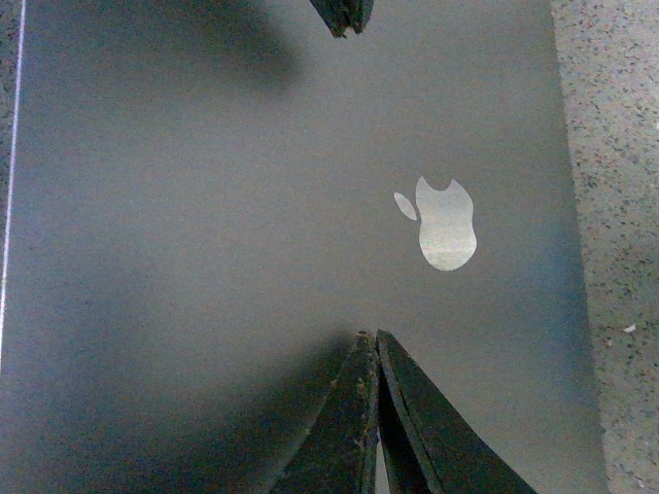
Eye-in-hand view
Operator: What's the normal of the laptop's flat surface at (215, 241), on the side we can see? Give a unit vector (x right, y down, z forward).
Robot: [0.60, -0.14, -0.79]
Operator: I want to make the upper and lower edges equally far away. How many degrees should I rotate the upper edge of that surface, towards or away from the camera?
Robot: turn it 9° towards the camera
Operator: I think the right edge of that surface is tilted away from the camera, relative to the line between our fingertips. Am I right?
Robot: yep
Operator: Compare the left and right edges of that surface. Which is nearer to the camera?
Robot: left
